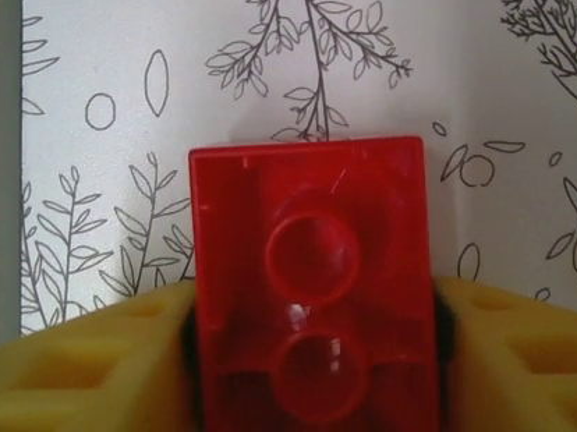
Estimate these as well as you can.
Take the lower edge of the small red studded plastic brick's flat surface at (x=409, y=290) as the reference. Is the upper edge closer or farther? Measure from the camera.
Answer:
closer
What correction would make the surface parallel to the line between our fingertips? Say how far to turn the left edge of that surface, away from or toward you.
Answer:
turn it 2 degrees away from me
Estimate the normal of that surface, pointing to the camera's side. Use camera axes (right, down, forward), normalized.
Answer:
x=-0.01, y=0.15, z=-0.99
